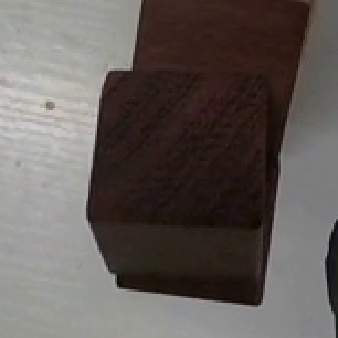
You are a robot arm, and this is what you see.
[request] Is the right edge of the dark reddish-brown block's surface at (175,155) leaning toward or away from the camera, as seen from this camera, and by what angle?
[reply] Toward the camera by 1 deg
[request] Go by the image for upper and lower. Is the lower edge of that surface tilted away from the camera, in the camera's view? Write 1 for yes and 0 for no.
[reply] 0
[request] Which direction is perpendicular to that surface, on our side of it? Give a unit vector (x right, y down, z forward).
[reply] (-0.03, -0.35, -0.93)
